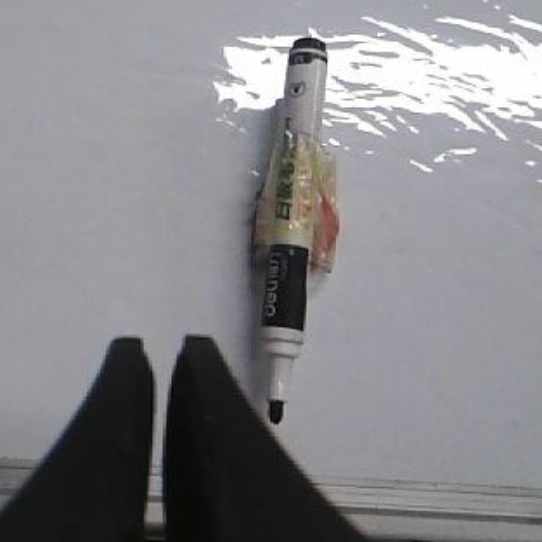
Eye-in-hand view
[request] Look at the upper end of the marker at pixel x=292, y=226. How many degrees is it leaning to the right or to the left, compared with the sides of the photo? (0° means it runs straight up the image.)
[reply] 4° right
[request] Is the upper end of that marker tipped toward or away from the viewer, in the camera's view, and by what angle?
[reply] 15° away
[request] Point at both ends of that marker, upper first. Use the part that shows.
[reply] x=307, y=37 and x=277, y=423
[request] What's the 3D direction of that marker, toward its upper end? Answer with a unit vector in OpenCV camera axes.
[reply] (0.09, -0.98, 0.20)
